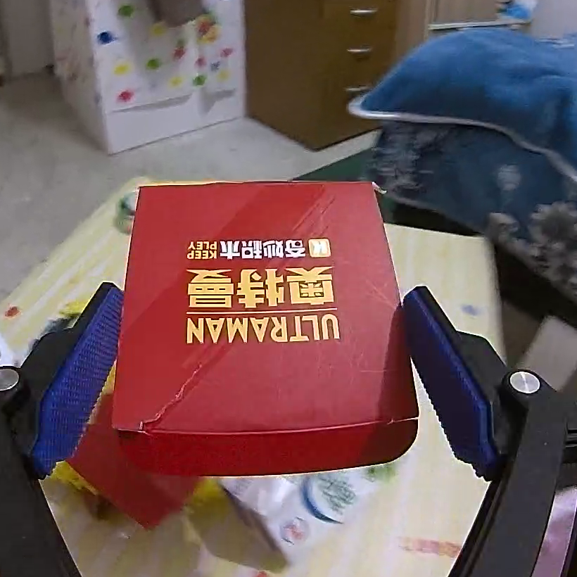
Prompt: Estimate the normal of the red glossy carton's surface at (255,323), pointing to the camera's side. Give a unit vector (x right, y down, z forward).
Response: x=0.12, y=-0.45, z=-0.89

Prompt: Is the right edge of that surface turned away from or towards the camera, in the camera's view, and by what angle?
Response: 3 degrees away from the camera

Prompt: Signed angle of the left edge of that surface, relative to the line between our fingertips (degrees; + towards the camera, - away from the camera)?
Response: 4

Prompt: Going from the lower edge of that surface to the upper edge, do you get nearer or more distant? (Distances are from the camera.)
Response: more distant

